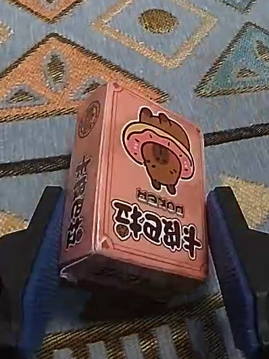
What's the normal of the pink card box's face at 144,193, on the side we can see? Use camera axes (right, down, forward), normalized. (0.56, -0.41, -0.72)
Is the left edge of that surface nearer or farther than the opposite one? Nearer
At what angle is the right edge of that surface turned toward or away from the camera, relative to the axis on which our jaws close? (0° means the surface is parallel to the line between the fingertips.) 33° away from the camera
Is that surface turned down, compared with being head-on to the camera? No
